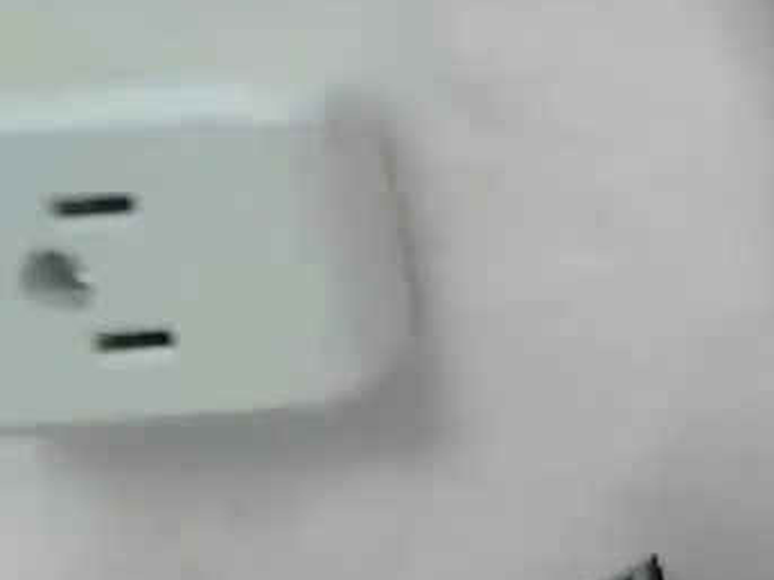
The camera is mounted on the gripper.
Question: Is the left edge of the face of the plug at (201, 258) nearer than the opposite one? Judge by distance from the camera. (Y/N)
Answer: N

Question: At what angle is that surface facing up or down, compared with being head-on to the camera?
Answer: 24 degrees down

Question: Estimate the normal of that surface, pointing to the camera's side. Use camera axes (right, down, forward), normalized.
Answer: [-0.27, 0.40, -0.88]

